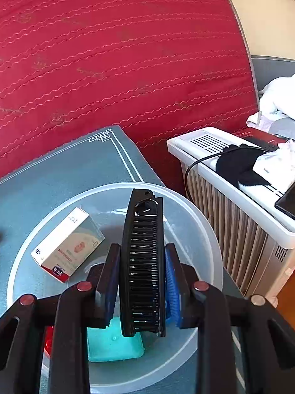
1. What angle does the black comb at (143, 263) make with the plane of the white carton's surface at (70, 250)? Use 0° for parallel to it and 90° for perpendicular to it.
34 degrees
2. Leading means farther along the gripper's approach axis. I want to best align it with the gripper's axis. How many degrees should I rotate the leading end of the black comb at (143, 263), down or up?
turn it down by 39 degrees
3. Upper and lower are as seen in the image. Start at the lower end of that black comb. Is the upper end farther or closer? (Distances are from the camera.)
farther
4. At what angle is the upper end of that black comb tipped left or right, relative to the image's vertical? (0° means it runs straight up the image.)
right by 2 degrees
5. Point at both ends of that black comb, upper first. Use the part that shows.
(145, 189) and (140, 337)
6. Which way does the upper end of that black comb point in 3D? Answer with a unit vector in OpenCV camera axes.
x=0.02, y=-0.80, z=0.60
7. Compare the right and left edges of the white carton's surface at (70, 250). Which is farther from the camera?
the right edge
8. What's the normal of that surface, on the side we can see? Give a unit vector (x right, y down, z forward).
x=0.77, y=0.30, z=-0.56
